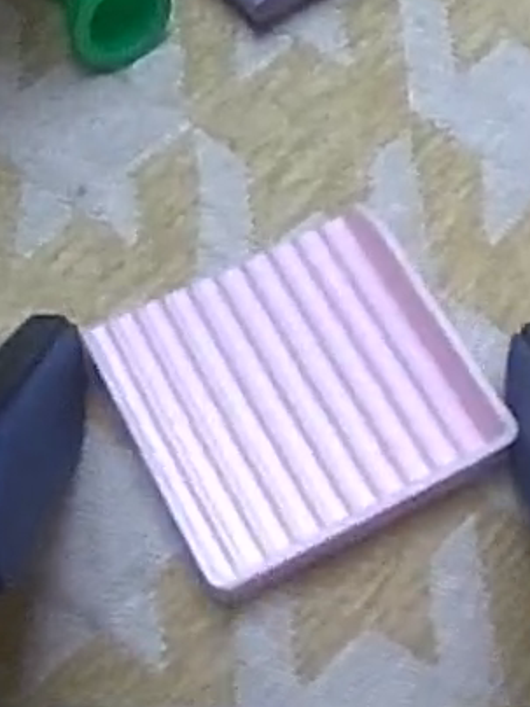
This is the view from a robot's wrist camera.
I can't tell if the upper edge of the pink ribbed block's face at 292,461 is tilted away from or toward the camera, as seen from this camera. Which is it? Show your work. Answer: Normal (right, down, forward): x=-0.06, y=-0.26, z=-0.96
Result: Away
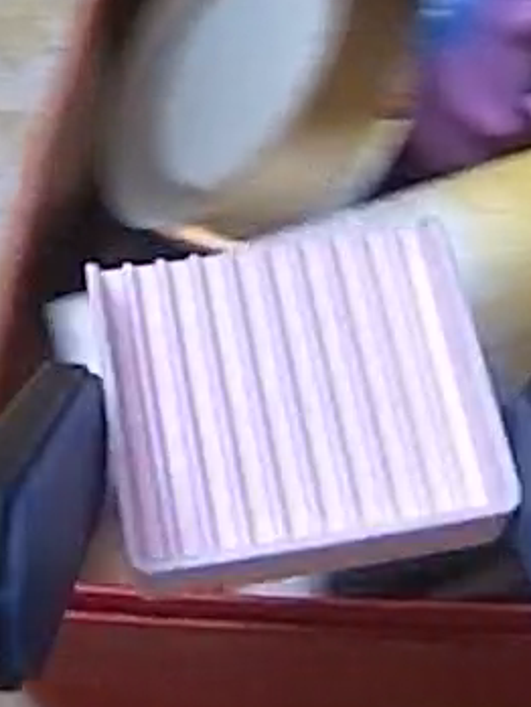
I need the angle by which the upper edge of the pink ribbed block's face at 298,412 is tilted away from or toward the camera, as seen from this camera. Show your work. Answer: Normal (right, down, forward): x=-0.08, y=-0.49, z=-0.87
Result: 27° away
